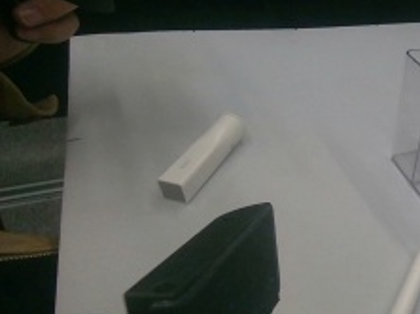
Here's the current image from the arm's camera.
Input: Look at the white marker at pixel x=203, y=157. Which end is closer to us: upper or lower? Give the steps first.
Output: Ends: lower x=166, y=198; upper x=239, y=119
Axis, upper to lower (right, down, forward): (-0.50, 0.59, -0.64)
Result: the lower end
